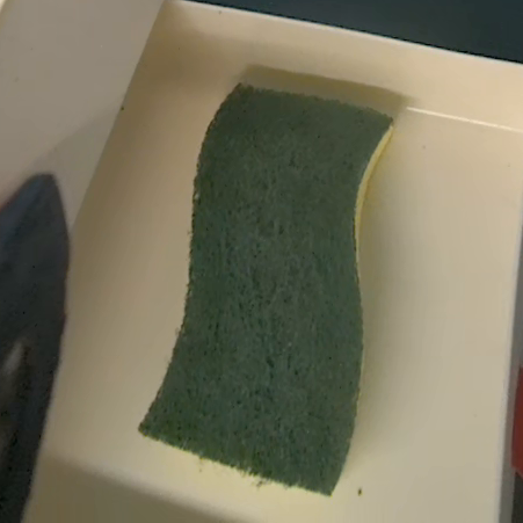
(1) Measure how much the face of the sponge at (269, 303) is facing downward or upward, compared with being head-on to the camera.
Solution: up by 9°
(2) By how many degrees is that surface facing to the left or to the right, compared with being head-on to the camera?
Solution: left by 18°
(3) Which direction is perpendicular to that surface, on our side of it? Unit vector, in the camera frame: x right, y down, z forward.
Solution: [-0.31, -0.18, -0.93]
